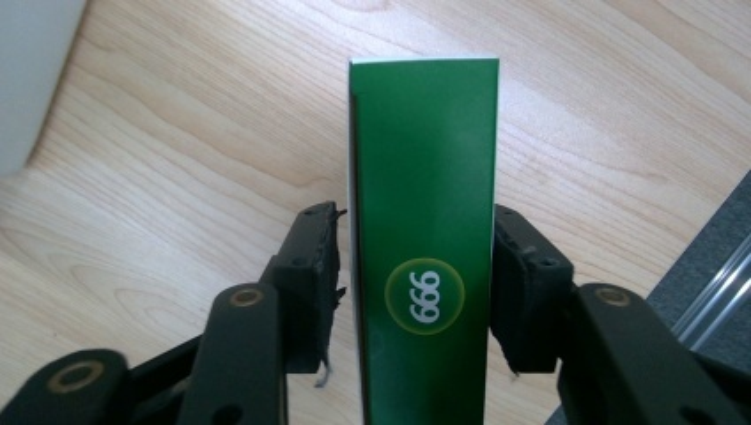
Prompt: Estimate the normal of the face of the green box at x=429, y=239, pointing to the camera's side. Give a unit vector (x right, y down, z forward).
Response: (-0.01, 0.23, -0.97)

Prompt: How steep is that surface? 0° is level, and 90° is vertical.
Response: 2 degrees.

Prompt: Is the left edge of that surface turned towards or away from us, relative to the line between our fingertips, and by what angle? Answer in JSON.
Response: {"direction": "away", "degrees": 1}

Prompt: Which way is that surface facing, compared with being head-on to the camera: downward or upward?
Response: Down.

